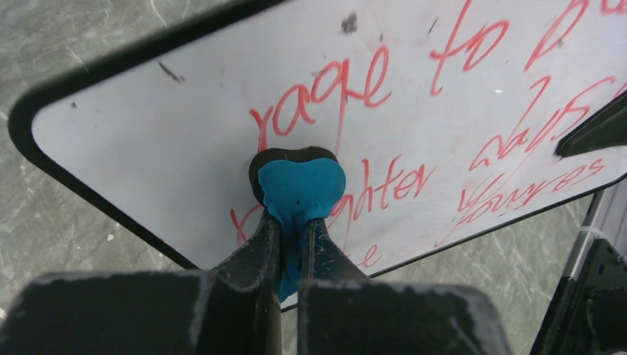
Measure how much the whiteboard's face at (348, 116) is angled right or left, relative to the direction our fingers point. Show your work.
Normal (right, down, forward): x=0.27, y=0.68, z=-0.68
Fingers: x=0.01, y=-0.77, z=0.64
Result: right by 16°
